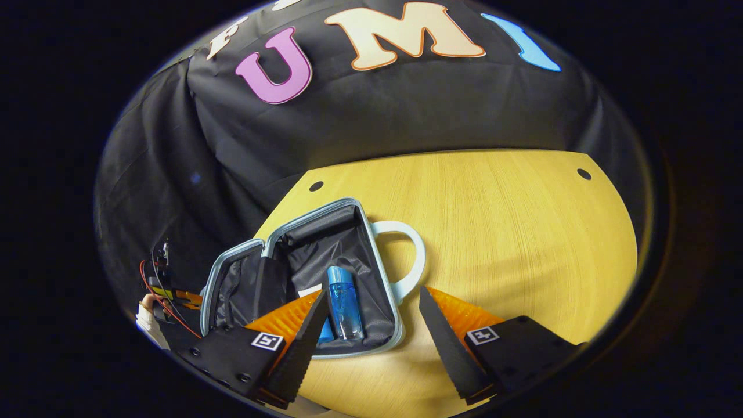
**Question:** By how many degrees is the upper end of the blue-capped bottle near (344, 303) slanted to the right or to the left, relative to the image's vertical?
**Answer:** 10° left

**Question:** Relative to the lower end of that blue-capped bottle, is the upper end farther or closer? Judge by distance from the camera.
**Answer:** Farther

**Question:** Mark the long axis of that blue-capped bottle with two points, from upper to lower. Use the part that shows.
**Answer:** (338, 266) and (351, 340)

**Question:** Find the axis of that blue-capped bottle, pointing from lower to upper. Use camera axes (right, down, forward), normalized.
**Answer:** [-0.19, -0.70, 0.69]

